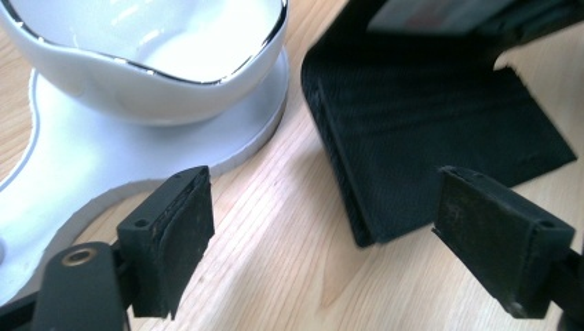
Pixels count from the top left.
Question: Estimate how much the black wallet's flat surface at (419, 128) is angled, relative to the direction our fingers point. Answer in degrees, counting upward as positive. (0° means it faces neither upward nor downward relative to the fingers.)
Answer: 37

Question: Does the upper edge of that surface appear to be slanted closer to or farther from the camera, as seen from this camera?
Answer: farther from the camera

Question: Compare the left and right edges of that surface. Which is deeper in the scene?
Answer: the right edge

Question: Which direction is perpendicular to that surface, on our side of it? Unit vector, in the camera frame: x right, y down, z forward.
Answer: (0.29, -0.32, -0.90)

